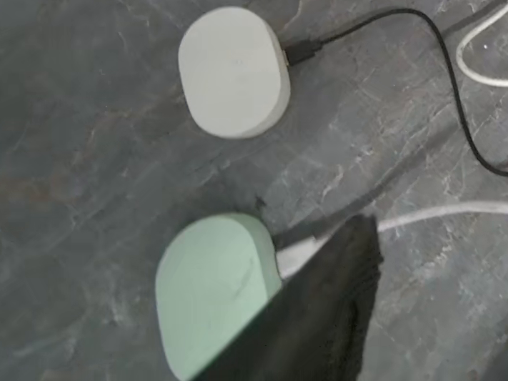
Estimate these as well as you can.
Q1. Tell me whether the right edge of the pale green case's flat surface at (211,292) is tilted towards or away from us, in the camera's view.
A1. Towards

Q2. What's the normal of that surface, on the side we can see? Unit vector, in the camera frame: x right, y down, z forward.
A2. x=-0.39, y=0.01, z=-0.92

